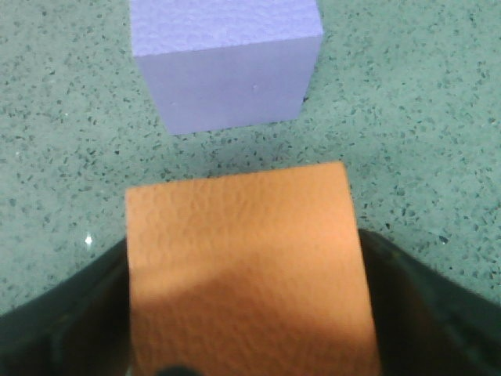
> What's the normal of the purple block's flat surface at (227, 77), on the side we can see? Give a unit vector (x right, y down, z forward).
(0.14, 0.95, -0.27)
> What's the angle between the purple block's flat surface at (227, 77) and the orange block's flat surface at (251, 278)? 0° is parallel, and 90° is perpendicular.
87 deg
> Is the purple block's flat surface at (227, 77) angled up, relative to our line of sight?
No
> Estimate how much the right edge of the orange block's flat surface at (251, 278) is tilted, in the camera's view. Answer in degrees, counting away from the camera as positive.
2
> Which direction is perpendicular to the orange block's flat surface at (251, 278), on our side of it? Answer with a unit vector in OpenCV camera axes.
(0.03, -0.23, -0.97)
